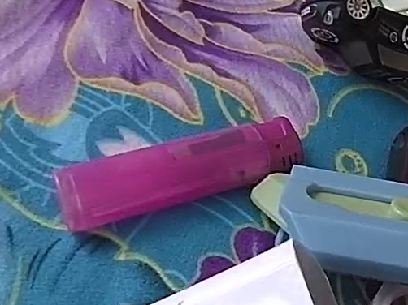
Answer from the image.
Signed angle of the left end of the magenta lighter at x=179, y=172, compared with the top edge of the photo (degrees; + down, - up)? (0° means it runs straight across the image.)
16
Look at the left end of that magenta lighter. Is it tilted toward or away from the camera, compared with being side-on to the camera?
toward
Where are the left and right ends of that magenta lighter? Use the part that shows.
x=58, y=207 and x=300, y=139
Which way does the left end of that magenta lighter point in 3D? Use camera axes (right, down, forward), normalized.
[-0.90, 0.24, -0.35]
